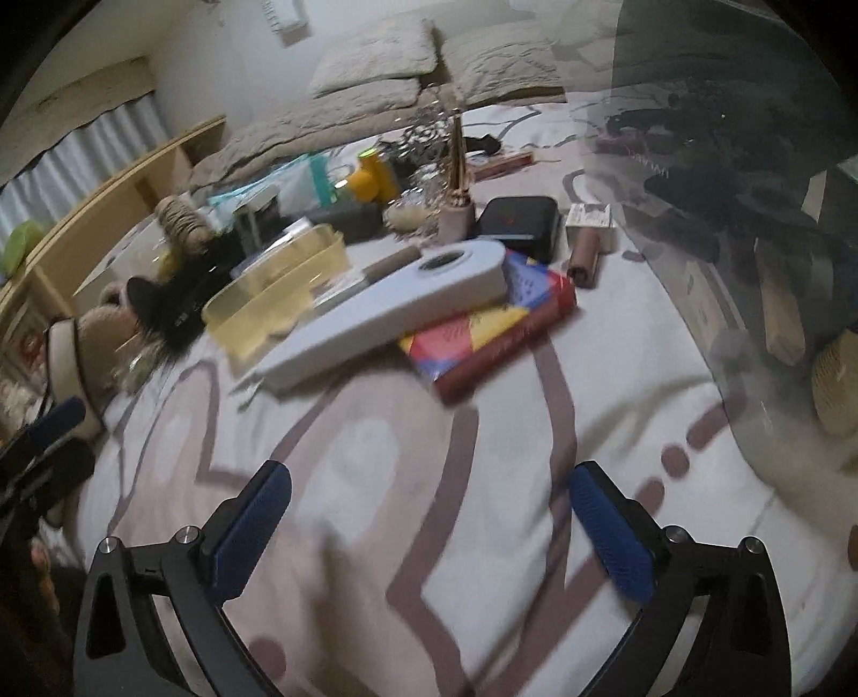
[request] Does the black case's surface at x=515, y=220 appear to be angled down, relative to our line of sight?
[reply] no
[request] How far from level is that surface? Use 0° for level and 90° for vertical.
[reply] 2 deg
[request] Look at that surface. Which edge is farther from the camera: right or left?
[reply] the left edge
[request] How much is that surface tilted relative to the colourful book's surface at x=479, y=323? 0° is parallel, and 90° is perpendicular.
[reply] 1 deg
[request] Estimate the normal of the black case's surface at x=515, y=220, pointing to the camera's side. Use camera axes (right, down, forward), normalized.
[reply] x=-0.27, y=-0.64, z=-0.72
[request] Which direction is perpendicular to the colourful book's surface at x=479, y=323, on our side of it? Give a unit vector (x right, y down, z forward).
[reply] x=-0.28, y=-0.62, z=-0.73
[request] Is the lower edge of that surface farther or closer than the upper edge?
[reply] closer
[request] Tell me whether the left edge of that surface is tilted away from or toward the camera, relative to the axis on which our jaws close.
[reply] away from the camera
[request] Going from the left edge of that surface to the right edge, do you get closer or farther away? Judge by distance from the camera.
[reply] closer
